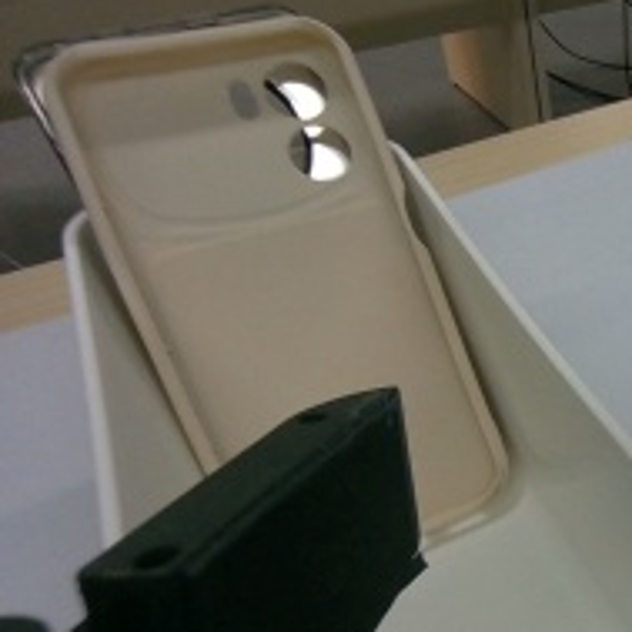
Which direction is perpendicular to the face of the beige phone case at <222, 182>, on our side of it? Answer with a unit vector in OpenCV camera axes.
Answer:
[0.04, 0.09, -1.00]
